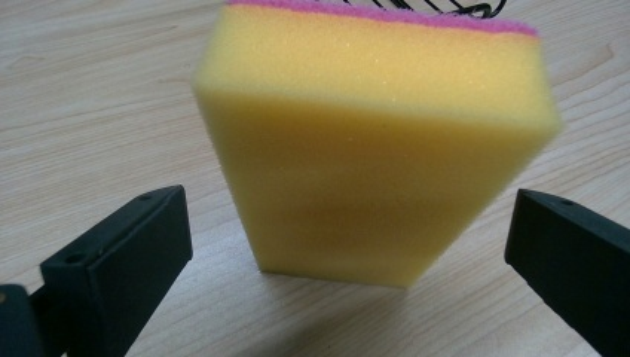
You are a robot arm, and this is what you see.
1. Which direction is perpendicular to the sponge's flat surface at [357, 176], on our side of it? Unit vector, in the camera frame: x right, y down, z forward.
x=-0.11, y=0.83, z=-0.55
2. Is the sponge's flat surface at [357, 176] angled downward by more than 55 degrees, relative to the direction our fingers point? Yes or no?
No.
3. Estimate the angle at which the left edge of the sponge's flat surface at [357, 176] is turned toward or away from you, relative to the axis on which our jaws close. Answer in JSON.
{"direction": "away", "degrees": 6}
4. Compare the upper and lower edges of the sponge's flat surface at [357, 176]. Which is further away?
Lower.
